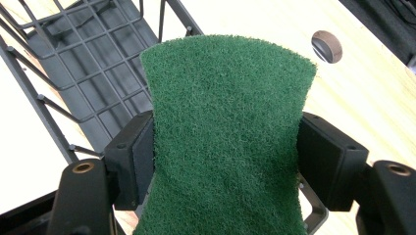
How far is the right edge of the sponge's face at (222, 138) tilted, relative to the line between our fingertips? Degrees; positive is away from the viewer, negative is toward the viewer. -2
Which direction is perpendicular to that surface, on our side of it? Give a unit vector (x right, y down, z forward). [-0.03, -0.03, -1.00]
